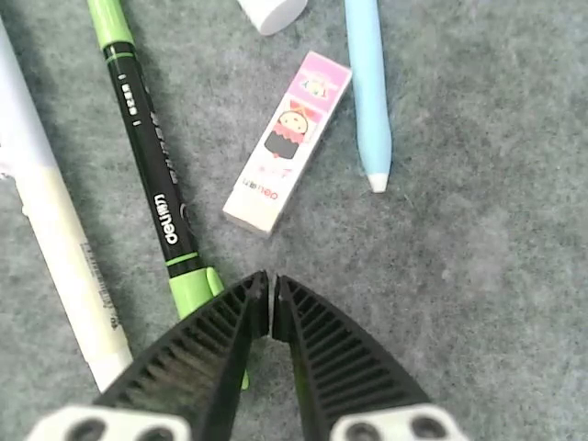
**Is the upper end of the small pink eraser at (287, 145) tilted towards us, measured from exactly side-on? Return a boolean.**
False

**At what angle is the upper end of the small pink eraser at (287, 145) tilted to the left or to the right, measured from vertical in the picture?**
29 deg to the right.

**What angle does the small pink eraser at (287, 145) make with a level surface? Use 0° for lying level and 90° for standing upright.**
1 deg.

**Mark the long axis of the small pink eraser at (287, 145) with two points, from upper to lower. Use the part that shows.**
(334, 59) and (242, 225)

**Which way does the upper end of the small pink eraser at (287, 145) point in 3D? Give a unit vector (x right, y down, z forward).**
[0.46, -0.87, 0.15]

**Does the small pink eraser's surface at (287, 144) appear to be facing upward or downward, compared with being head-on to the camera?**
Upward.

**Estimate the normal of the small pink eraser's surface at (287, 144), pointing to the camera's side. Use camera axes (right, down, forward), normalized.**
[0.08, -0.13, -0.99]

